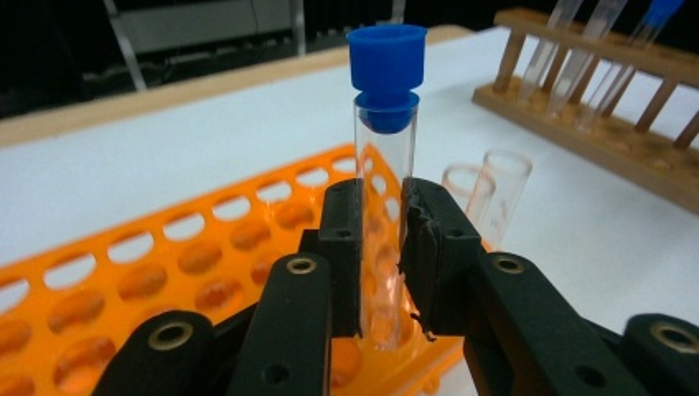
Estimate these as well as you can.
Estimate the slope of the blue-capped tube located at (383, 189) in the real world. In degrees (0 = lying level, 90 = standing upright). 79 deg
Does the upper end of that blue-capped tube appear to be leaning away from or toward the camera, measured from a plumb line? Away
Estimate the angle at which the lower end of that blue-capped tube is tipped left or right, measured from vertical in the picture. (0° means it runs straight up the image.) 1 deg left
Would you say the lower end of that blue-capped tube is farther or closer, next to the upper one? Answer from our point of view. Farther
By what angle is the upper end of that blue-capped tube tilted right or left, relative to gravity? 6 deg left
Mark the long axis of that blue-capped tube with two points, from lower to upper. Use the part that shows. (381, 349) and (385, 26)
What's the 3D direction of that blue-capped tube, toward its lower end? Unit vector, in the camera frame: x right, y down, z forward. [0.04, 0.85, 0.52]
